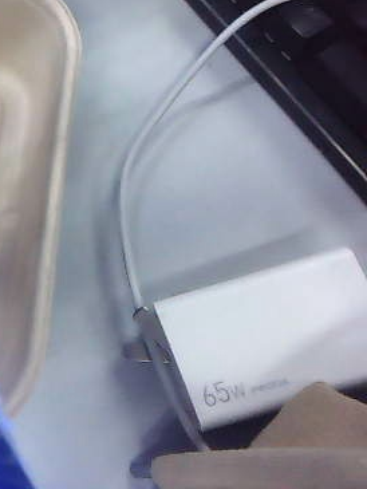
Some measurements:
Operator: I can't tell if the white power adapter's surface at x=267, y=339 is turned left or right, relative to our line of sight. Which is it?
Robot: right
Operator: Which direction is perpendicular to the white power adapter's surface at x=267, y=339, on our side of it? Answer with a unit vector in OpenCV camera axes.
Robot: [0.08, -0.24, -0.97]
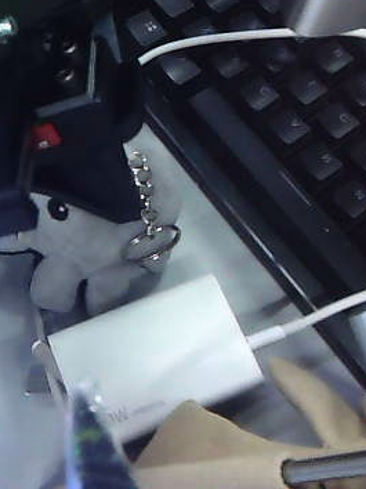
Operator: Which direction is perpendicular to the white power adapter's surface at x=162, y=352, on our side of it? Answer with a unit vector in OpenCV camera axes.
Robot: [0.15, -0.27, -0.95]
